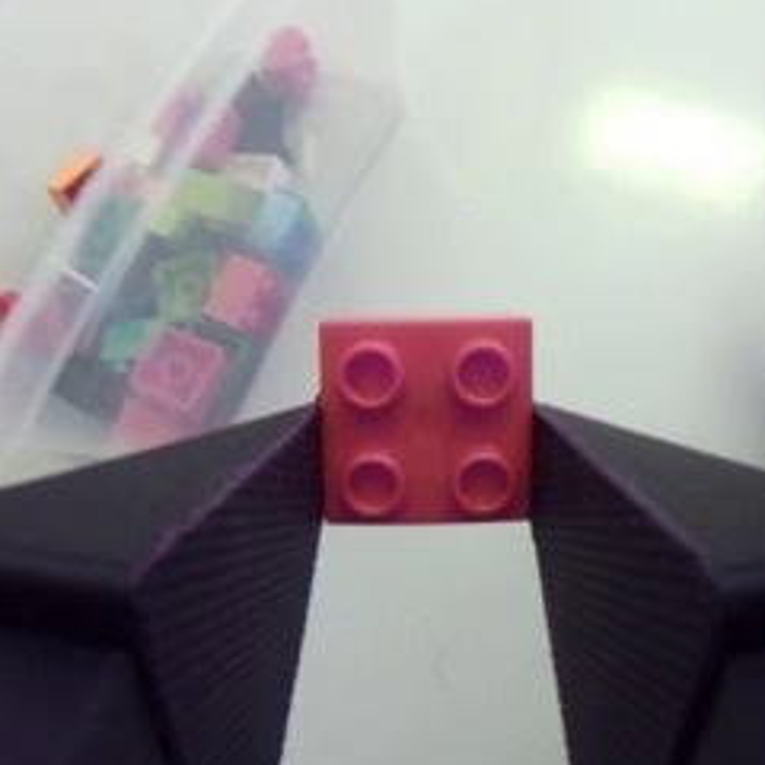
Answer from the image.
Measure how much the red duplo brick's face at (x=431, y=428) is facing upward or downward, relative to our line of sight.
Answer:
down by 10°
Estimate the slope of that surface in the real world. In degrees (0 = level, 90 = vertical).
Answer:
23°
